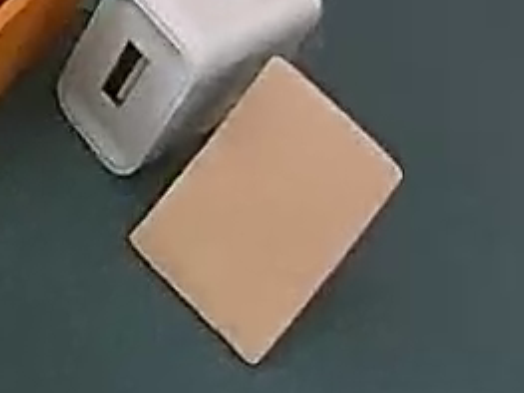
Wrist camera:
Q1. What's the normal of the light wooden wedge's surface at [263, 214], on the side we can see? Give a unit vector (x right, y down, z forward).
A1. x=0.10, y=-0.13, z=-0.99

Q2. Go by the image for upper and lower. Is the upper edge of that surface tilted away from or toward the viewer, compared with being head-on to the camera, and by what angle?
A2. 7 deg away

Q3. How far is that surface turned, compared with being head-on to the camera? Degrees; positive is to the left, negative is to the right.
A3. -6

